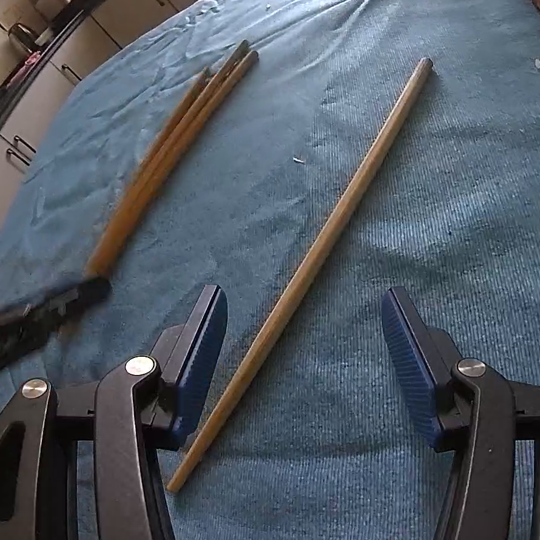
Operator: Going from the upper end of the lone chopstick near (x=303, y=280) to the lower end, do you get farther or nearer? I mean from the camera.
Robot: nearer
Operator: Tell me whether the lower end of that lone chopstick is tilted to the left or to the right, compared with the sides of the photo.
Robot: to the left
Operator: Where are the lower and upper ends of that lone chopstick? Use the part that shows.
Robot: (x=168, y=492) and (x=427, y=58)
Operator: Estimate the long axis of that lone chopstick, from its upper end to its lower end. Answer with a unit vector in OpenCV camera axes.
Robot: [-0.52, 0.85, -0.08]
